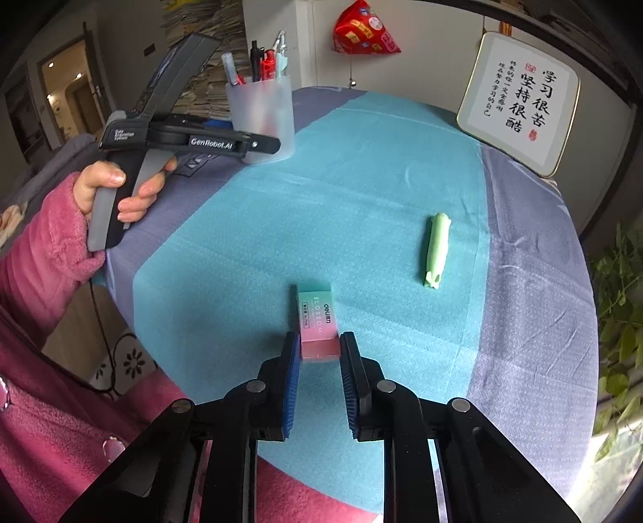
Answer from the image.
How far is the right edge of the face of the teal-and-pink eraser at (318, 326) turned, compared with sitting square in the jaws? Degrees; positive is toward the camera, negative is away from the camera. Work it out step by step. Normal (right, down, forward): x=-0.01, y=-0.70, z=-0.72
Line between the fingertips: x=1.00, y=0.00, z=0.01
Result: 1
